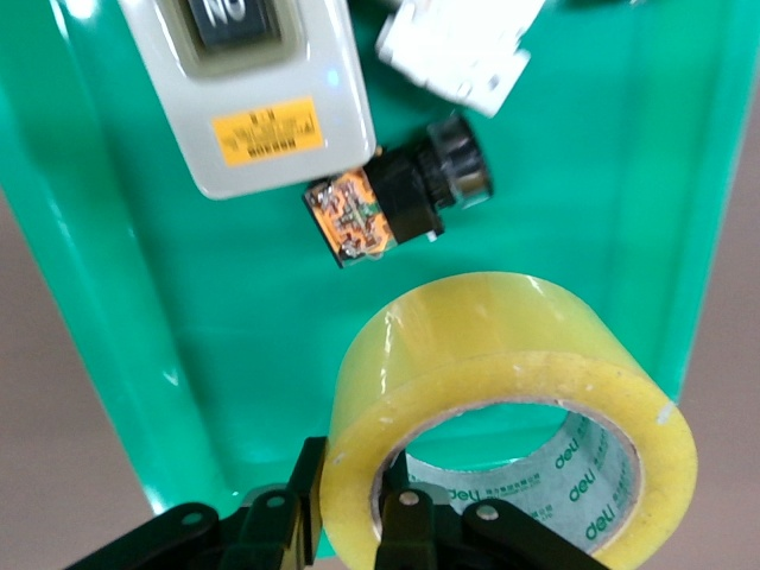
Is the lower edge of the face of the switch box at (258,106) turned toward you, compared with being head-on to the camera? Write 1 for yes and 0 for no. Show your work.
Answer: Normal (right, down, forward): (0.11, 0.48, -0.87)
Result: 0
